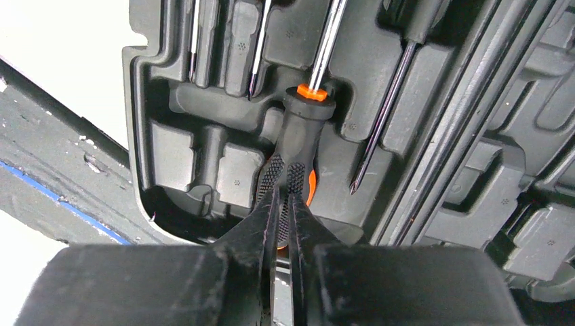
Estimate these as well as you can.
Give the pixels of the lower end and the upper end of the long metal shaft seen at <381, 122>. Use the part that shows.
<351, 194> and <413, 41>
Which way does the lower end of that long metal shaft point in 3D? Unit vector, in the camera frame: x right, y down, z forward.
x=-0.20, y=0.83, z=0.52
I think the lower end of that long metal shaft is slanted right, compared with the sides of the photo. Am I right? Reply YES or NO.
NO
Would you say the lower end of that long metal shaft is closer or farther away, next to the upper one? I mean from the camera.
Farther away
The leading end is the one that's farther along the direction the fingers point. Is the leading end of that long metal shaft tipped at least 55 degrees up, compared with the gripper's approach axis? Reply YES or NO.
YES
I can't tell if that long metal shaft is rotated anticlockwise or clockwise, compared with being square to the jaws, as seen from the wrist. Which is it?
Clockwise
